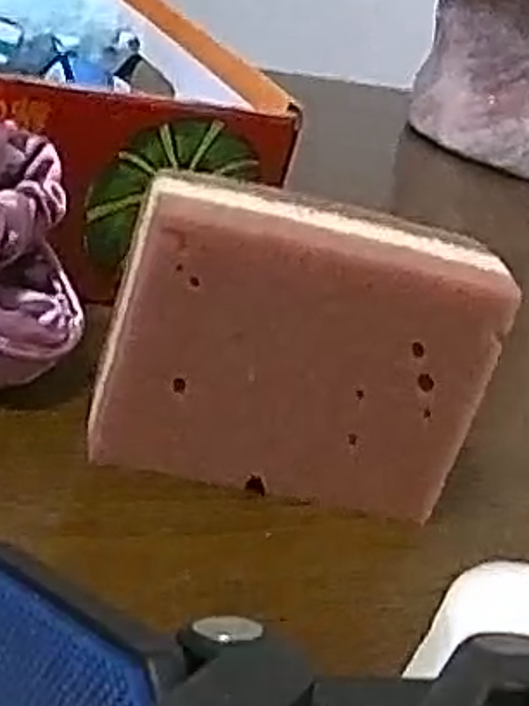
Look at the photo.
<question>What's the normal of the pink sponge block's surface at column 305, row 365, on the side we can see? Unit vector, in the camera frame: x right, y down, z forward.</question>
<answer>[0.17, 0.45, -0.88]</answer>
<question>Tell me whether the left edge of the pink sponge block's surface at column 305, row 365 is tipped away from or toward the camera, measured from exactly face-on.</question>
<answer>toward the camera</answer>
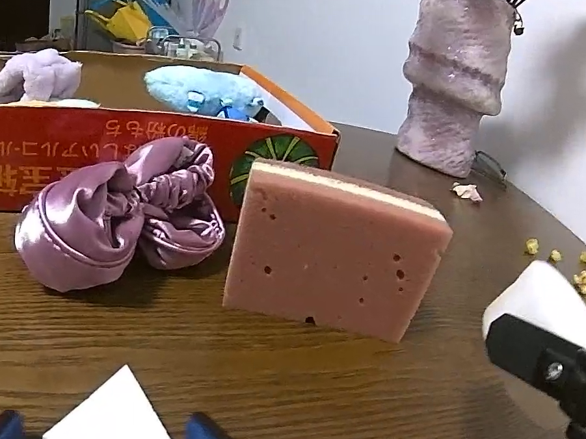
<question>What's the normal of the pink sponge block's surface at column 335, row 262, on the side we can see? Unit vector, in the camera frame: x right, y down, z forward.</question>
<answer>[0.08, 0.43, -0.90]</answer>
